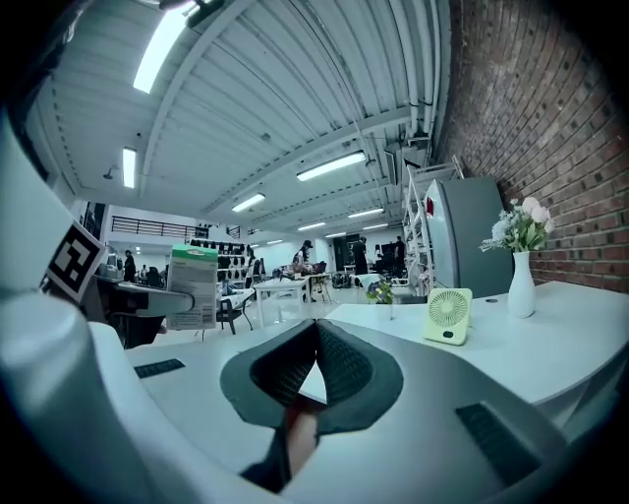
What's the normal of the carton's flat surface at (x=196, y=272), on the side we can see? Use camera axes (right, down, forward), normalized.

(0.71, -0.12, -0.70)

